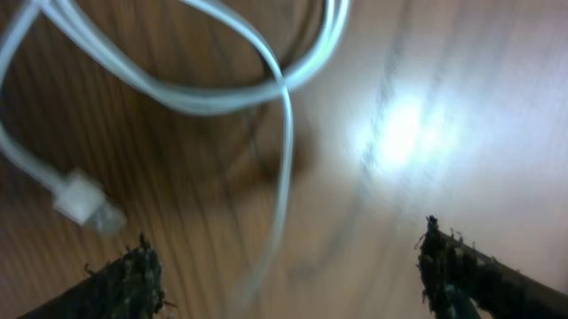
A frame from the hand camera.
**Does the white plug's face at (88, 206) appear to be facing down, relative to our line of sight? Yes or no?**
Yes

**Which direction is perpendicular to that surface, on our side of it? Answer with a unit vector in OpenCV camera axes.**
[0.15, 0.36, -0.92]

